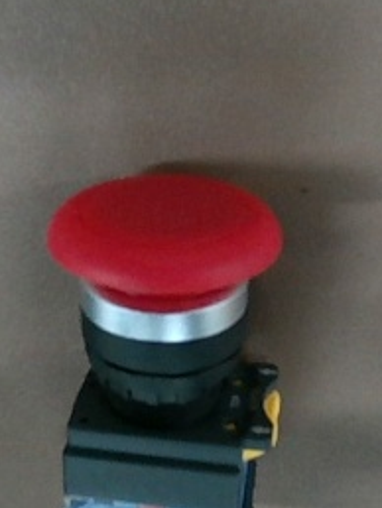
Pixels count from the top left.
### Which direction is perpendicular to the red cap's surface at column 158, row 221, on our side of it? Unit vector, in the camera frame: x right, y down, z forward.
x=-0.02, y=-0.83, z=-0.56

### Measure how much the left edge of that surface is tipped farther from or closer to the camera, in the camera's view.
5 degrees farther from the camera.

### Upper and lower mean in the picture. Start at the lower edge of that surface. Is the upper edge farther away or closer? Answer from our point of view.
Farther away.

